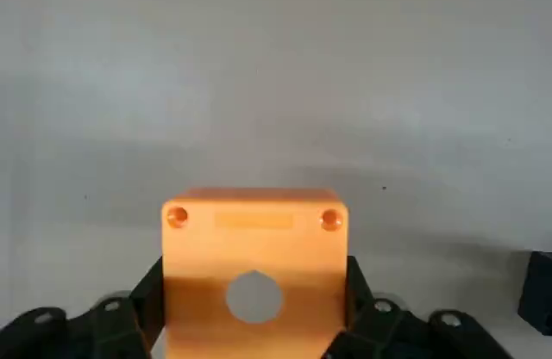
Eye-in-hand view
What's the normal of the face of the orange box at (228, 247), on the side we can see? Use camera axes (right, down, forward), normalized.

[-0.02, 0.12, -0.99]

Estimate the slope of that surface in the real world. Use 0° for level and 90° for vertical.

5 deg

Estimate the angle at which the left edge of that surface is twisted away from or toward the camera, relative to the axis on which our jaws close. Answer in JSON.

{"direction": "none", "degrees": 0}

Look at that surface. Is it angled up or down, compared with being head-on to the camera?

down

